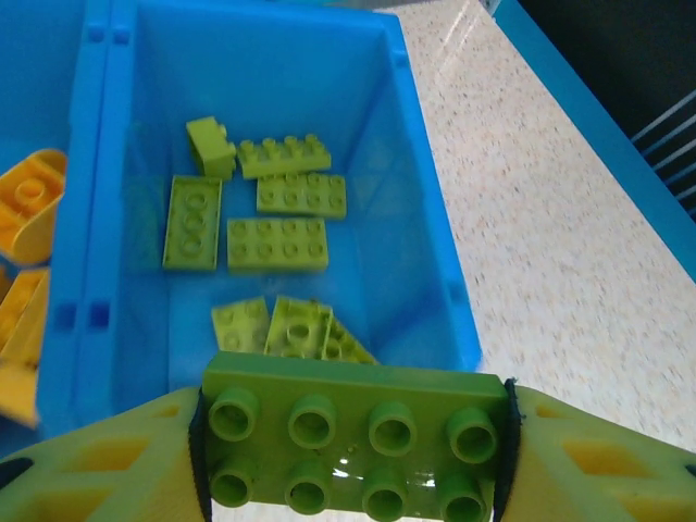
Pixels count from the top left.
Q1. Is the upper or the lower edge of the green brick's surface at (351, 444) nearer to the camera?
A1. Upper.

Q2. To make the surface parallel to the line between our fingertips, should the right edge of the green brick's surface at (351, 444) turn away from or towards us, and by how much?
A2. Turn it away from us by 1°.

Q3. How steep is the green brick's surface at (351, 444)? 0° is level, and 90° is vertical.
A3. 41°.

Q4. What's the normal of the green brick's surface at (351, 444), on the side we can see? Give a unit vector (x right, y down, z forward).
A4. (-0.04, 0.24, -0.97)

